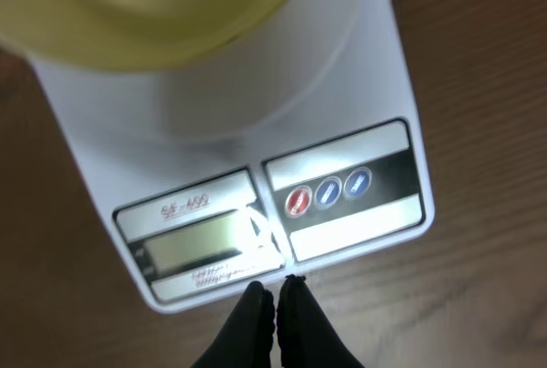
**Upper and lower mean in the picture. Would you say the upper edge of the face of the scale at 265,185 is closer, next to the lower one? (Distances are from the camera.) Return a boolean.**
true

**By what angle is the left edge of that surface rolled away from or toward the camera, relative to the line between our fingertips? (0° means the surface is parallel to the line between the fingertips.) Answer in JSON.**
{"direction": "toward", "degrees": 3}

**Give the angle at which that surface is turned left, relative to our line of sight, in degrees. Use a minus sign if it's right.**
-1

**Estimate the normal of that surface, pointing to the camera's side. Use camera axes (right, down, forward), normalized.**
(0.04, 0.27, -0.96)

